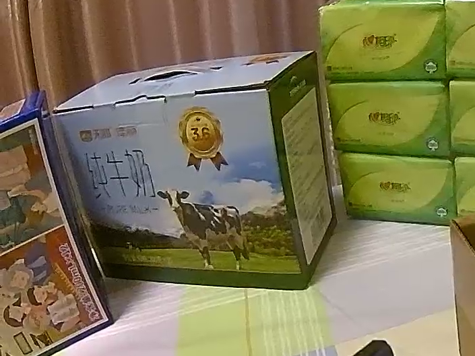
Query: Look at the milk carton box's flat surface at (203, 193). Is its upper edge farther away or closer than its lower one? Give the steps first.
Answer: Normal (right, down, forward): (-0.41, 0.45, -0.79)
Result: closer
